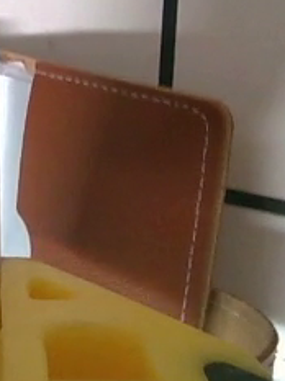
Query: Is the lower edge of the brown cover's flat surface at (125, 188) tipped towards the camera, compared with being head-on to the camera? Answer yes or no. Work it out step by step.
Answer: Normal (right, down, forward): x=-0.47, y=0.15, z=-0.87
Result: no
